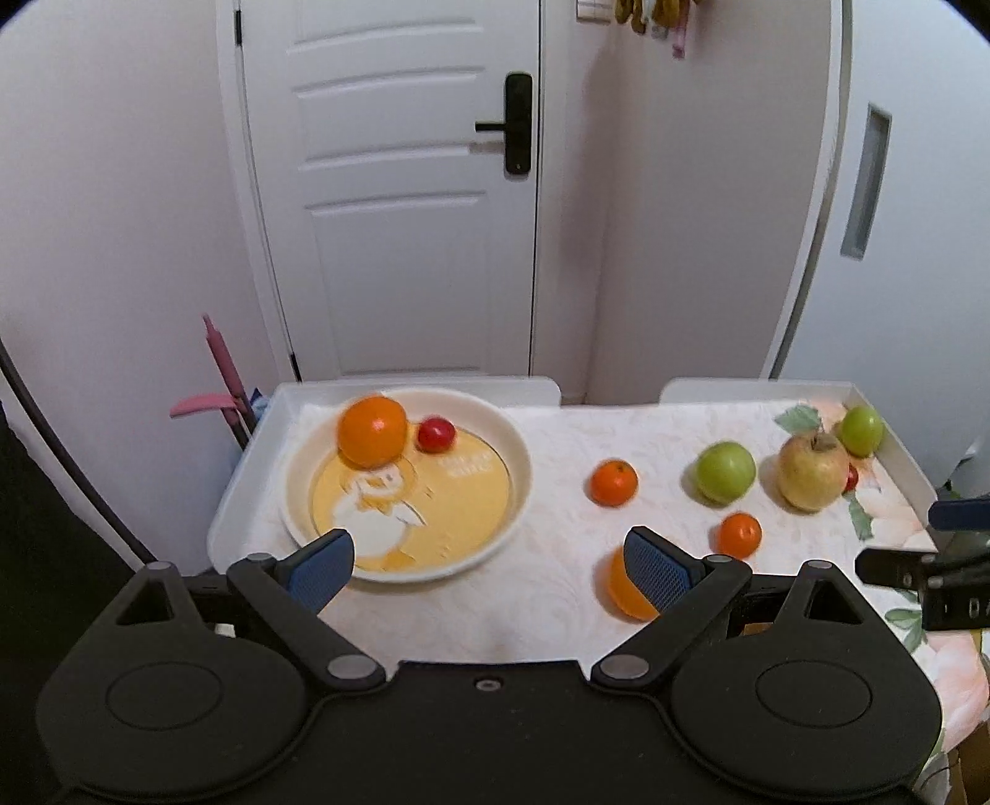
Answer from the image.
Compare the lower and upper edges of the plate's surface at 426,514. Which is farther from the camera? upper
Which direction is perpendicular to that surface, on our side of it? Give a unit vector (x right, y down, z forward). [0.02, -0.79, -0.61]
